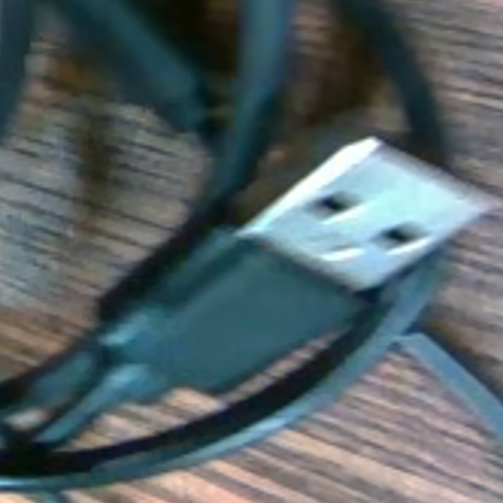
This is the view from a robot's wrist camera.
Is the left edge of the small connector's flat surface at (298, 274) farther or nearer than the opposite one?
Nearer.
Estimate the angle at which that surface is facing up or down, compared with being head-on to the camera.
Down by 43 degrees.
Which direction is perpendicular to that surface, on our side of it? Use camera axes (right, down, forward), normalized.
(0.15, 0.65, -0.74)
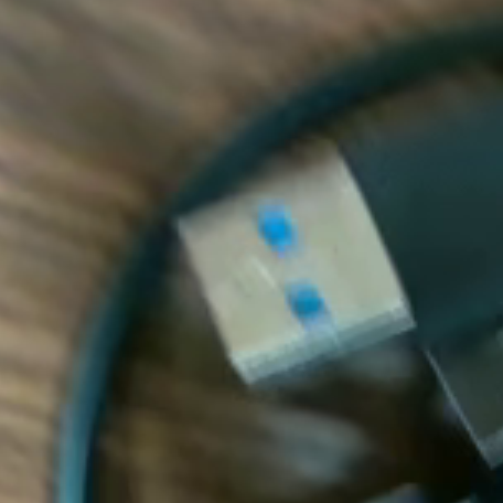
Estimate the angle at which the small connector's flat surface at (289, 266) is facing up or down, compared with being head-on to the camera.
Up by 5 degrees.
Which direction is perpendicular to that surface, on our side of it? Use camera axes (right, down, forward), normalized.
(-0.04, -0.10, -0.99)
